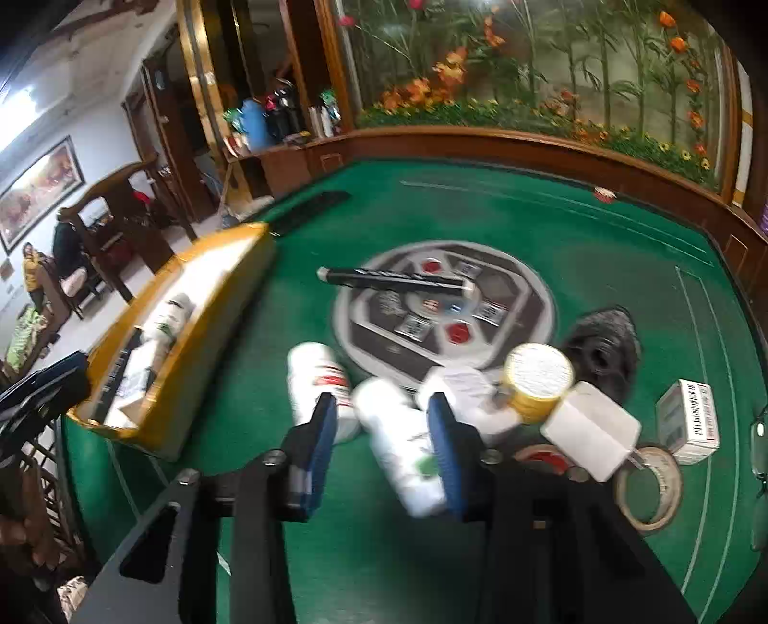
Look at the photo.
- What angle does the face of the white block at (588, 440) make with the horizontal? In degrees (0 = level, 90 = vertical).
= 54°
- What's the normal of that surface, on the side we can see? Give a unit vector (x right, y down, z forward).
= [-0.78, -0.08, -0.63]
